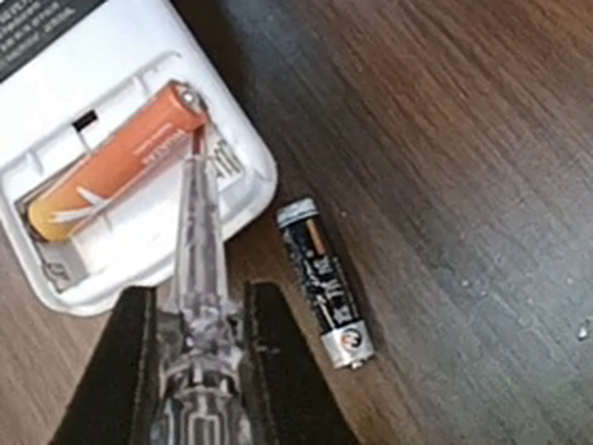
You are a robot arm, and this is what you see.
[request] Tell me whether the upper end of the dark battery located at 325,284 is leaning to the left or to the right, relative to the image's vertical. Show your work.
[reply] Ends: upper 293,203; lower 357,366
Result: To the left
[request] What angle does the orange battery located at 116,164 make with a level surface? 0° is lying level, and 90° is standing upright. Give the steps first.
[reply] Ends: right 198,96; left 34,231
Axis, left to right (right, down, forward): (0.76, -0.61, -0.22)
Up: (-0.17, -0.11, -0.98)
Result: 9°
